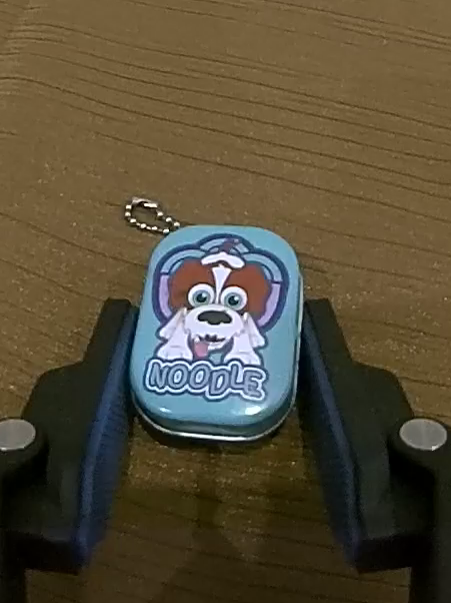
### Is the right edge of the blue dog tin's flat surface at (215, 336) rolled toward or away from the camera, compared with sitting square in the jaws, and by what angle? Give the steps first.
Normal (right, down, forward): [0.04, -0.42, -0.90]
Line between the fingertips: [1.00, 0.00, 0.01]
Result: away from the camera by 2 degrees

